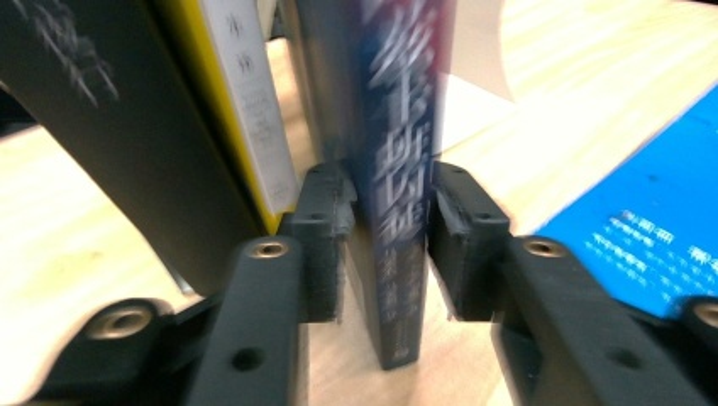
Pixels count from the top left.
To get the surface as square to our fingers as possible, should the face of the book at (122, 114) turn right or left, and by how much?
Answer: turn it 33° left
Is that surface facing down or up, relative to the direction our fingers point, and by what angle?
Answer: 26° down
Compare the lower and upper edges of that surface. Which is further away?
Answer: lower
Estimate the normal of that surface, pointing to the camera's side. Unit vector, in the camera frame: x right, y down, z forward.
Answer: [0.51, 0.60, -0.62]
